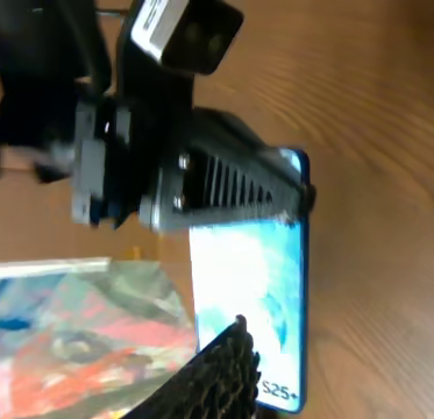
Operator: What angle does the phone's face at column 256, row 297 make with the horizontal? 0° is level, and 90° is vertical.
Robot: 25 degrees
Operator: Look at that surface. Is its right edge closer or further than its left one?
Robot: closer
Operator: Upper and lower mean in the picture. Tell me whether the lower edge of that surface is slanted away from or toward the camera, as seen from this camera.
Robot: away
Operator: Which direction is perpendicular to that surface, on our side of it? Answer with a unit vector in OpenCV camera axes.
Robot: x=-0.68, y=0.16, z=-0.71
